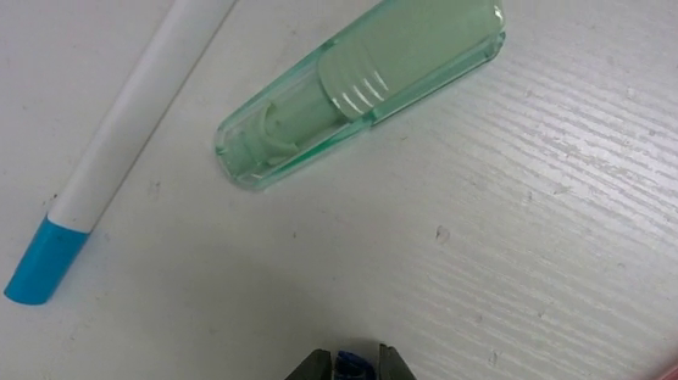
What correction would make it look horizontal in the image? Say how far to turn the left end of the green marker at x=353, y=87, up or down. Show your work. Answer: Ends: left x=220, y=163; right x=501, y=5
Result: turn it 29 degrees up
